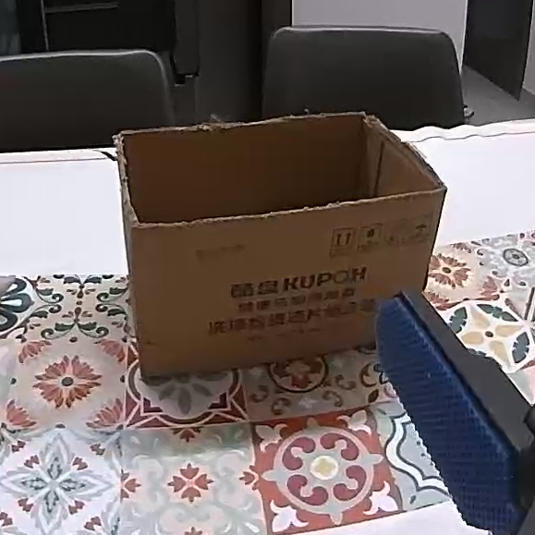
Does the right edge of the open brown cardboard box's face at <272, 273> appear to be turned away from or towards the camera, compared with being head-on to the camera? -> Away.
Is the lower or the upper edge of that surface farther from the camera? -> Lower.
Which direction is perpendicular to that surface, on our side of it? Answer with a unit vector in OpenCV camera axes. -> x=0.25, y=0.61, z=-0.75
